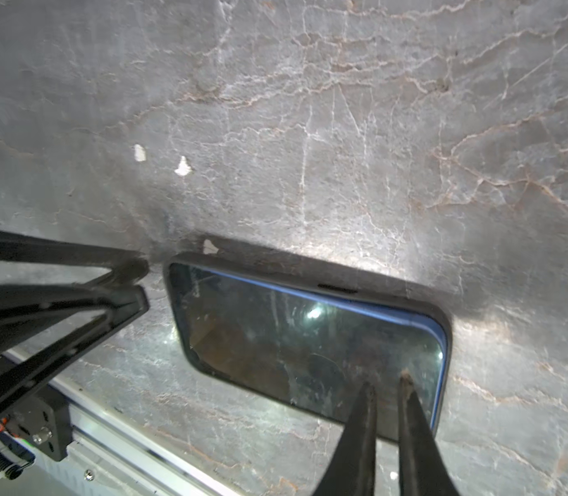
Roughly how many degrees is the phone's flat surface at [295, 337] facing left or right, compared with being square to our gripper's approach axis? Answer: Left by 17°.
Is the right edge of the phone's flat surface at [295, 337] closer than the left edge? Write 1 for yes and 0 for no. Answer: 1
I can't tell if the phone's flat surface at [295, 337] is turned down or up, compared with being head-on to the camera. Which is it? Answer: Down.
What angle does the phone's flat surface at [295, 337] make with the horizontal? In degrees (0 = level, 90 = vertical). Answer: 2°.
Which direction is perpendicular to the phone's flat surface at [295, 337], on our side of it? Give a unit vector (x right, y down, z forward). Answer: [-0.57, 0.31, -0.76]
